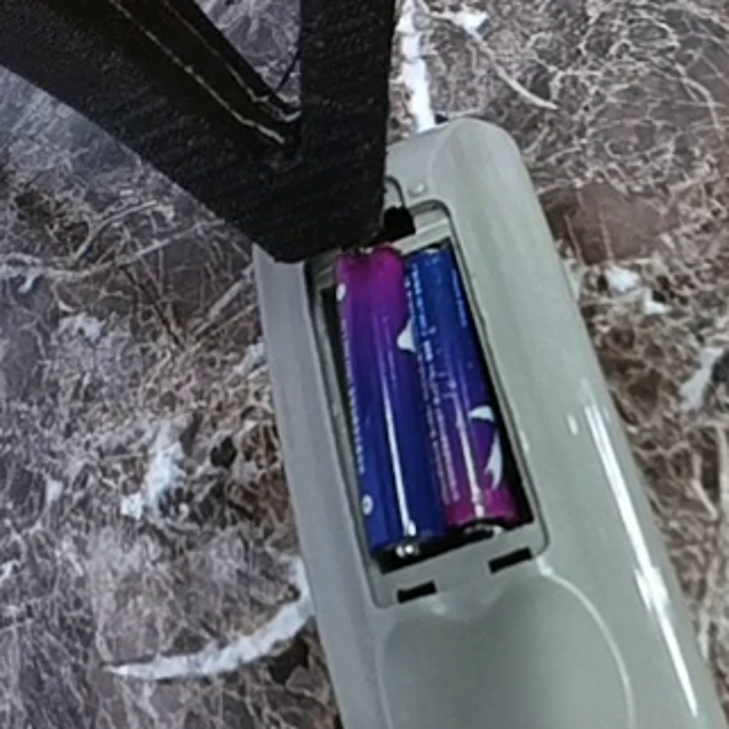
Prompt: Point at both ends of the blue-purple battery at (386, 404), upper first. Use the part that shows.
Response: (367, 249) and (410, 559)

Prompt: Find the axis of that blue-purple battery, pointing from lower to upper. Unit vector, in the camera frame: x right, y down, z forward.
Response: (-0.11, -0.87, 0.48)

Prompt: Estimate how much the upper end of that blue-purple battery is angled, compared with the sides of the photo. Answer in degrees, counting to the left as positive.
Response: 8

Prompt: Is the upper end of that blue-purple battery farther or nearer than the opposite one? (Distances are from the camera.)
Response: Farther

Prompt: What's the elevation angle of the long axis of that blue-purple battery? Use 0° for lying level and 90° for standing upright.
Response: 0°

